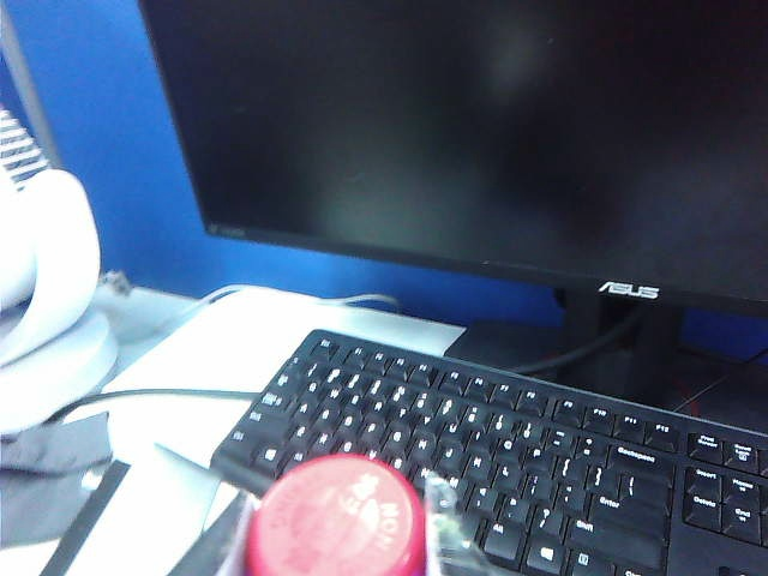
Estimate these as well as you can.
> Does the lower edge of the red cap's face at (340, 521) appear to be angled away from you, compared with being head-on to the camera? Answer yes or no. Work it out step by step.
Normal (right, down, forward): [0.02, -0.84, -0.54]
Result: No.
